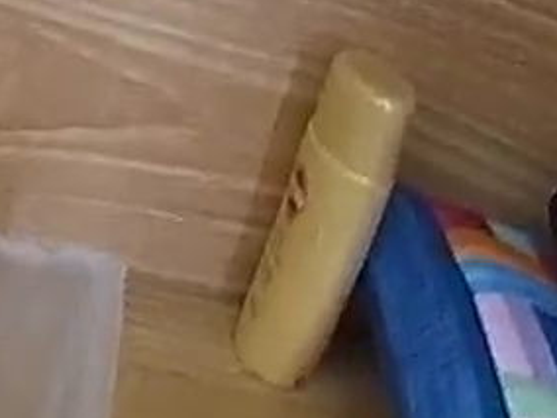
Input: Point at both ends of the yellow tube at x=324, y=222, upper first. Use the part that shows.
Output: x=378, y=60 and x=262, y=382
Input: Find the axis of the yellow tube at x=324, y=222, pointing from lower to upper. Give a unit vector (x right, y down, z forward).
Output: (0.31, -0.86, -0.41)
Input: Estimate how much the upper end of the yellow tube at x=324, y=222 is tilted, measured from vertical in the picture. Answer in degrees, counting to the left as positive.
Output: -20
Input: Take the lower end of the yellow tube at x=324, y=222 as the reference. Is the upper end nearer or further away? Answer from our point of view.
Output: Nearer
